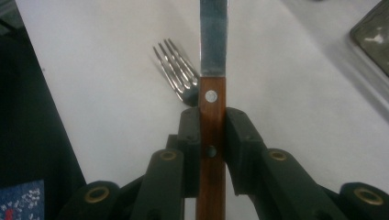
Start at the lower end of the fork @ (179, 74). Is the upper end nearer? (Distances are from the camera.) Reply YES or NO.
NO

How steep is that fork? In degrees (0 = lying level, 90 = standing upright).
2 degrees

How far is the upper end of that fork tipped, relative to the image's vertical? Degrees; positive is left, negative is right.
24

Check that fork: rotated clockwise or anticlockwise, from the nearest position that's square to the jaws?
Anticlockwise

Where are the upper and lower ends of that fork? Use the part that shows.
(164, 40) and (194, 106)

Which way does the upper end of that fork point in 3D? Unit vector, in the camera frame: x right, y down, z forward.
[-0.39, -0.87, 0.29]

